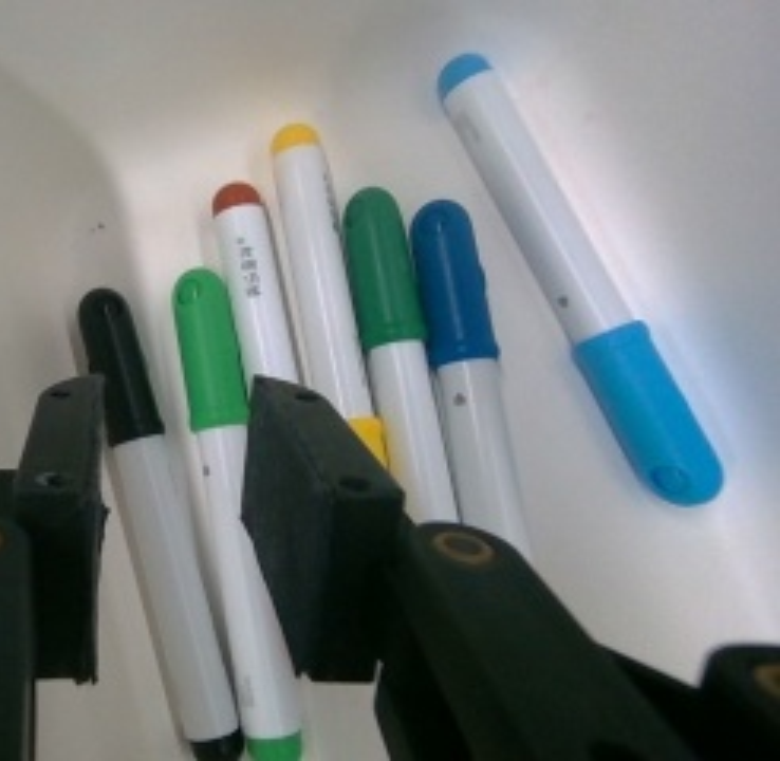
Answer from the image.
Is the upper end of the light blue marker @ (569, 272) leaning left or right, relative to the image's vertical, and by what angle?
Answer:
left by 29°
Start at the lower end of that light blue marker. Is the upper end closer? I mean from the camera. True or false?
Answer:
false
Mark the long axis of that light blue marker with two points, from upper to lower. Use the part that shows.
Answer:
(452, 60) and (698, 505)
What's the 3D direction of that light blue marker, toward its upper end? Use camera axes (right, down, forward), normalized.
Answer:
x=-0.38, y=-0.92, z=0.12
